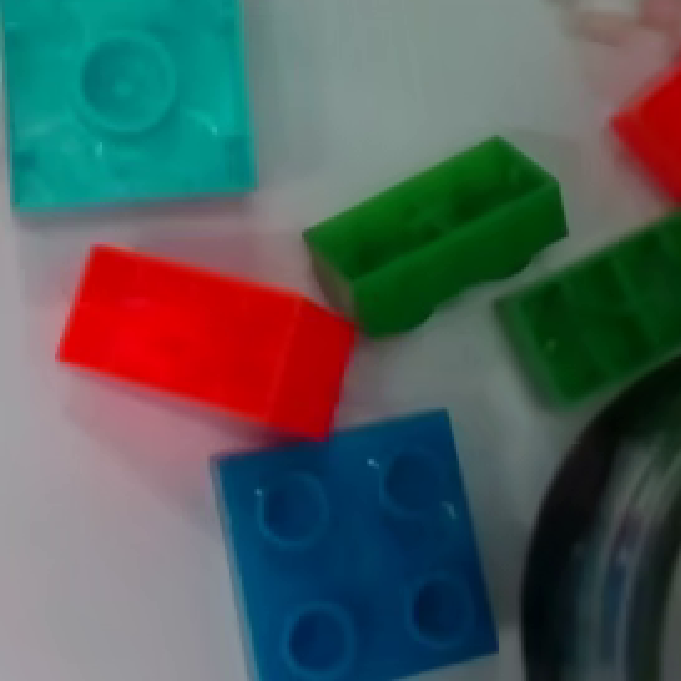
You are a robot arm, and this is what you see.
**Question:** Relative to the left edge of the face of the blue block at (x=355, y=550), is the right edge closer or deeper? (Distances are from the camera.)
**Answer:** deeper

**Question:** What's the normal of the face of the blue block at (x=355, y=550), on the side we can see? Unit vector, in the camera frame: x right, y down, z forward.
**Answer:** x=0.22, y=-0.05, z=-0.97

